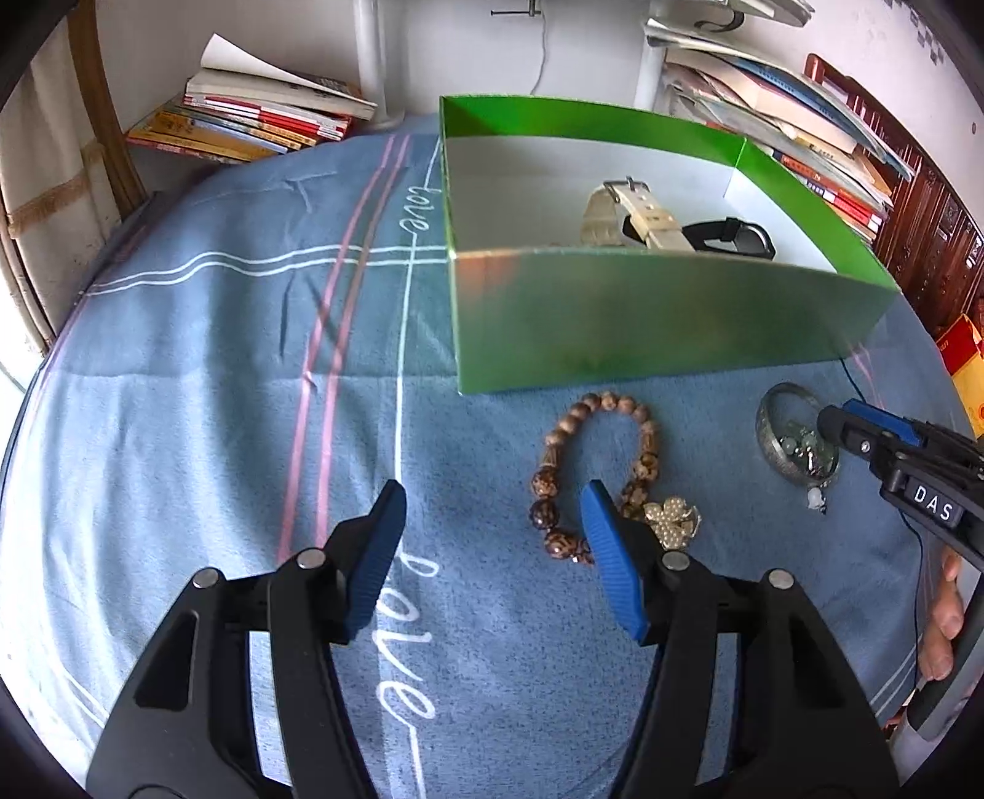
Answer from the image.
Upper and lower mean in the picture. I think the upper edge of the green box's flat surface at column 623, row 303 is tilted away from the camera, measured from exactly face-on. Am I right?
No
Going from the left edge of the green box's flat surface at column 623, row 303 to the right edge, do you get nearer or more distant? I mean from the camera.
More distant
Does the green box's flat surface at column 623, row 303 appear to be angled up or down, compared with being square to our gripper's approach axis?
Down
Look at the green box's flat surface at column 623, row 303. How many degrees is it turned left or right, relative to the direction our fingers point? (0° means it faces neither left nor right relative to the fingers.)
Right by 9 deg
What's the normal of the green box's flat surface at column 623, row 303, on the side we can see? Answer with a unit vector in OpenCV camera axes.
(0.12, 0.85, -0.51)
